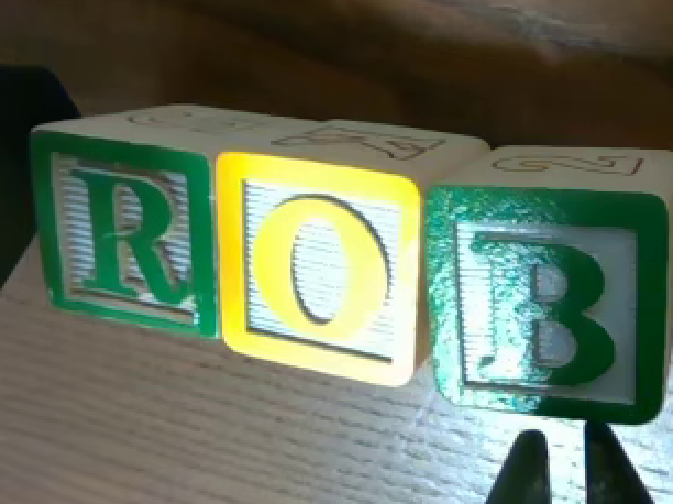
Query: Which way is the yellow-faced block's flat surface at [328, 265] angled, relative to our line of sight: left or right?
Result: Left
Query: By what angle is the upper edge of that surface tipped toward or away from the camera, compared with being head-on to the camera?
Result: 20 deg toward
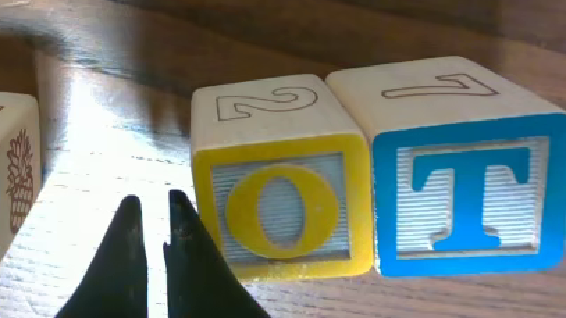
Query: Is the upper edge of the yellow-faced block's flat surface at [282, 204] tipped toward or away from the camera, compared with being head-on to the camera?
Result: Toward
